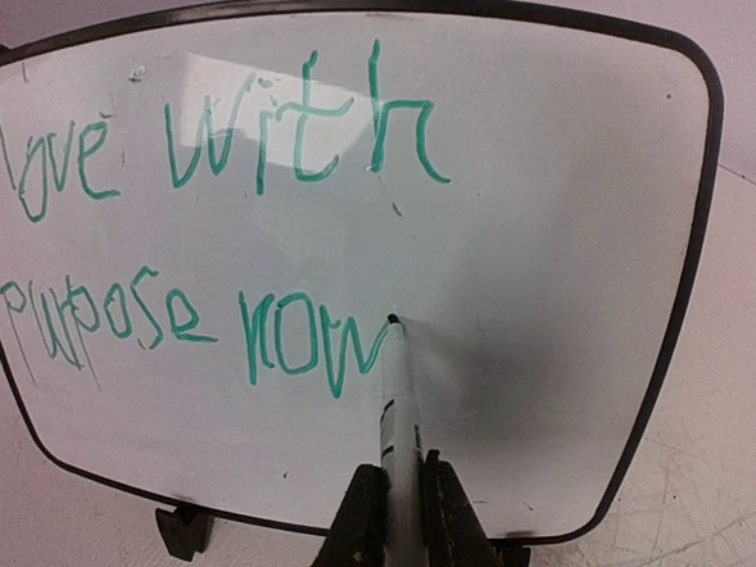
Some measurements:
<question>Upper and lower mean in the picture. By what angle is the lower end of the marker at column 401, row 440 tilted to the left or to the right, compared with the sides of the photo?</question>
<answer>3° to the right</answer>
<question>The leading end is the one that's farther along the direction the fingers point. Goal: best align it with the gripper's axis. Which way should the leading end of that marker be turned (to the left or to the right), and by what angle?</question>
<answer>turn it 2° to the right</answer>
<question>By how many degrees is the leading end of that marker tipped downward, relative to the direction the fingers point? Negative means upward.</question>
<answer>0</answer>
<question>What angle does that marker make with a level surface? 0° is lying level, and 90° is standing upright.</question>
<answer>24°</answer>
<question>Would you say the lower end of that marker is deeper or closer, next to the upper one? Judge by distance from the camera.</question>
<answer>closer</answer>
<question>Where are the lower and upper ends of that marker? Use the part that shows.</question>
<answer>column 407, row 566 and column 395, row 314</answer>
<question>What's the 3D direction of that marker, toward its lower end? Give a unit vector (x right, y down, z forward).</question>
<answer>[-0.01, 0.50, -0.87]</answer>
